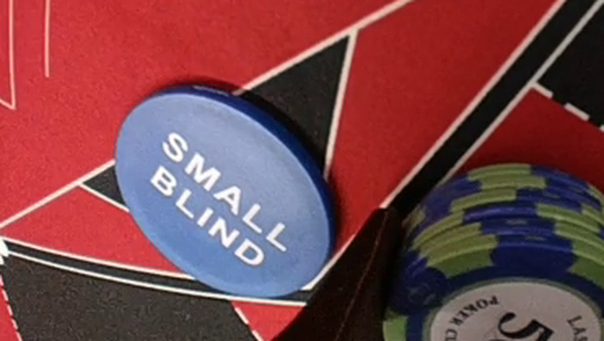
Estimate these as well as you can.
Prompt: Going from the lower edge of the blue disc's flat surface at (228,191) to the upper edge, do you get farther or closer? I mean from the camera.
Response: closer

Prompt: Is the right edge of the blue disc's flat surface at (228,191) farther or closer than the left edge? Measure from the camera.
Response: closer

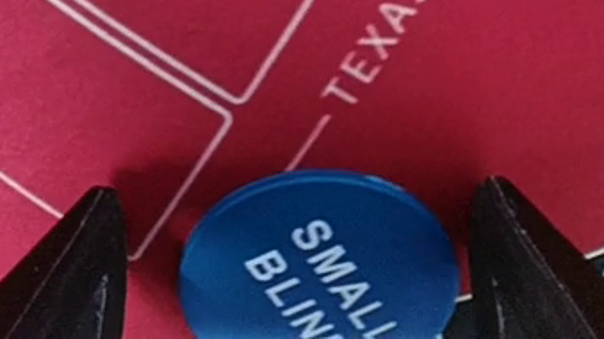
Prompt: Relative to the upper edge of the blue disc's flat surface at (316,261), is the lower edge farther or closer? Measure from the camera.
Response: farther

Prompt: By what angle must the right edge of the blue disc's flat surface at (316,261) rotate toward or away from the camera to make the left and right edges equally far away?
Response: turn it 2 degrees toward the camera

